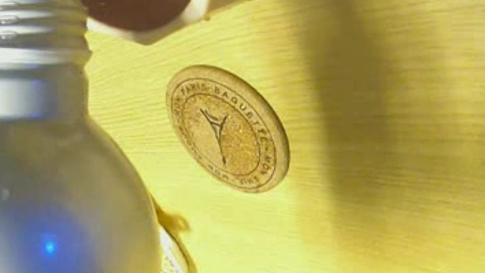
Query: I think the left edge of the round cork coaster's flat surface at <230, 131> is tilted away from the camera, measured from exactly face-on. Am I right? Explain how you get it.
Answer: Normal (right, down, forward): [-0.59, 0.48, -0.65]
Result: Yep
